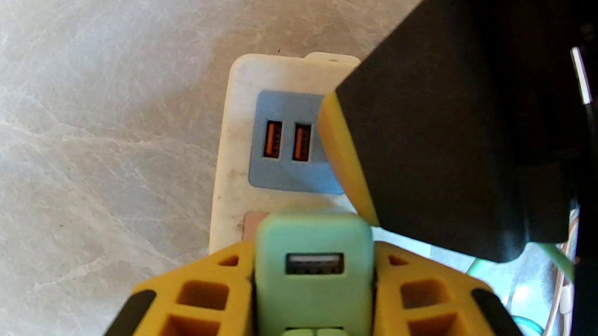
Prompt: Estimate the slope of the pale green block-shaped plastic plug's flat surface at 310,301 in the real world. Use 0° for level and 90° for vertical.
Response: 2 degrees

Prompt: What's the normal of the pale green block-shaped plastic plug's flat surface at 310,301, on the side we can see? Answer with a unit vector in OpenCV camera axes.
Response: (-0.02, -0.05, -1.00)

